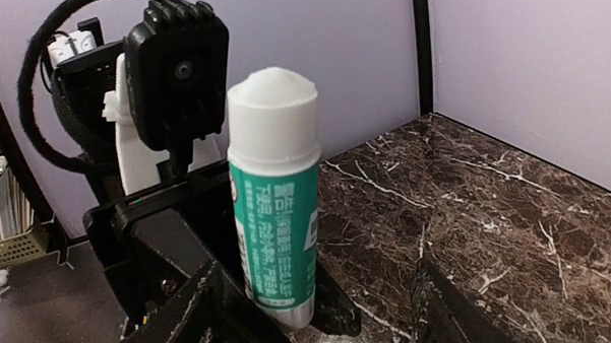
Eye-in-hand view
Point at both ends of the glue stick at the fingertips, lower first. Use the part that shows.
column 283, row 329 and column 266, row 67

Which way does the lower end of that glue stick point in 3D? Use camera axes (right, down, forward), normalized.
(0.00, 0.86, 0.51)

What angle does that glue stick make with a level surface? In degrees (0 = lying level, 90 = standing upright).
80 degrees.

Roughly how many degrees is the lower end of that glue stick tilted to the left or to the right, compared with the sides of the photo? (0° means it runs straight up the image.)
To the right by 4 degrees.

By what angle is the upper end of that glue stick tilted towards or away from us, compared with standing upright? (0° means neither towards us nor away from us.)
Away from us by 1 degree.

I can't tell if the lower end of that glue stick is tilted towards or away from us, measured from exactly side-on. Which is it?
Away from us.

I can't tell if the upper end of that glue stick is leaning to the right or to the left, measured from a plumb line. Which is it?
To the right.

